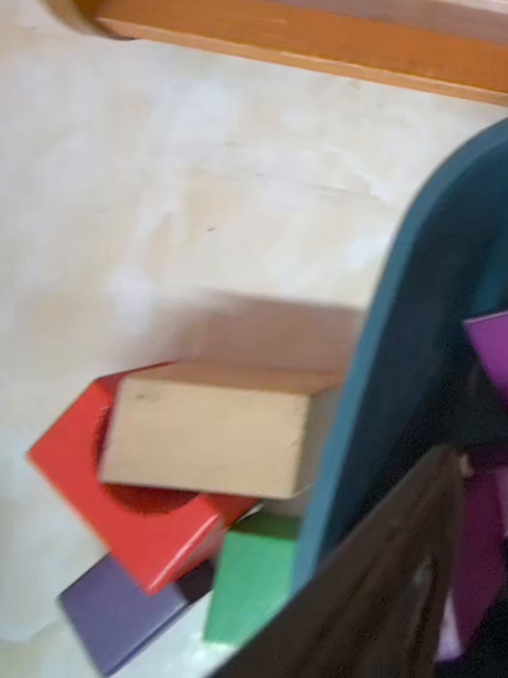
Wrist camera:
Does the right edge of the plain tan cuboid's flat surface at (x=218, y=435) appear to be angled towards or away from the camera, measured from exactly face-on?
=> Towards
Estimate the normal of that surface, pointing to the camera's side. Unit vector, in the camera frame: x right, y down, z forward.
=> x=-0.54, y=0.06, z=-0.84
